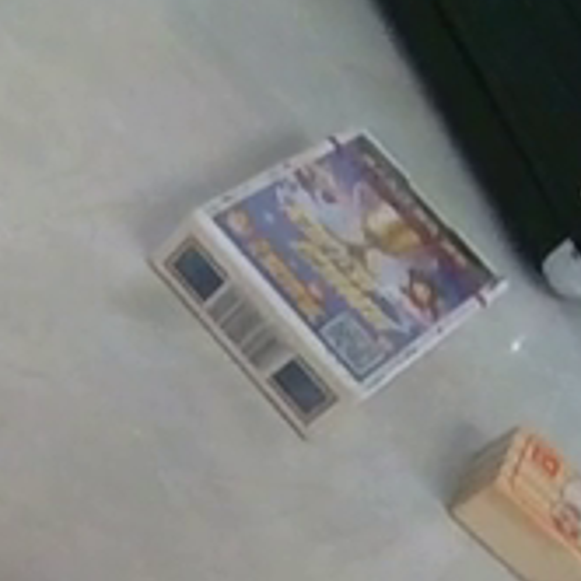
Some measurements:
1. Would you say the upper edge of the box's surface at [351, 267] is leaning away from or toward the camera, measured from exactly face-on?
away from the camera
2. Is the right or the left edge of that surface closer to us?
the left edge
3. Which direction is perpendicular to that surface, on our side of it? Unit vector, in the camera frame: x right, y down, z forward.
[0.63, -0.60, -0.50]
